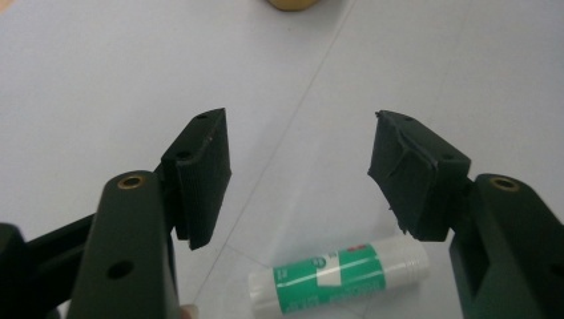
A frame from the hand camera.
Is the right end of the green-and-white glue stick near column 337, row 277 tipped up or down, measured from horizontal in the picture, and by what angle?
13 degrees up.
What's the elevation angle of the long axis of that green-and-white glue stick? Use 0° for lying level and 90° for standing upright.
2 degrees.
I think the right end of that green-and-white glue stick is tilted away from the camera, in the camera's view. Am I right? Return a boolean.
True
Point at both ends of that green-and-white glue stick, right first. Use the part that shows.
column 427, row 256 and column 250, row 297
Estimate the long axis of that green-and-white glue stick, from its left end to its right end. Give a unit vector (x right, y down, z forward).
(0.98, -0.20, 0.07)
